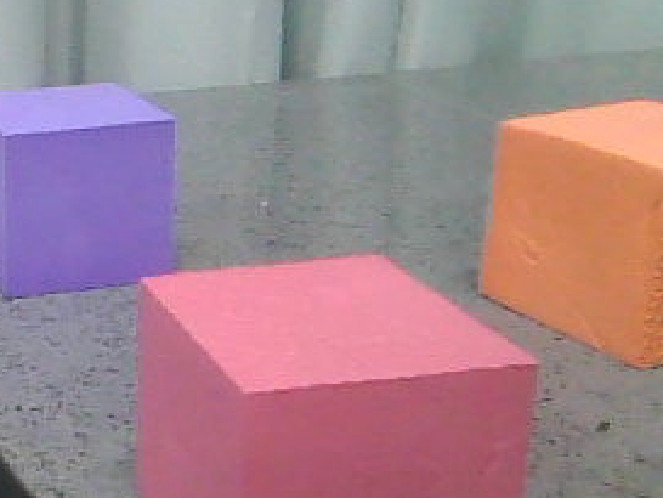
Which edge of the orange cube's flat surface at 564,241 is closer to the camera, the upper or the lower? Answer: upper
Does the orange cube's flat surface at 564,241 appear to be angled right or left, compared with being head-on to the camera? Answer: left
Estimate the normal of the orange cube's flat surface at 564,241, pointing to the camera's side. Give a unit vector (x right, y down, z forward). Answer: x=-0.80, y=0.18, z=-0.57
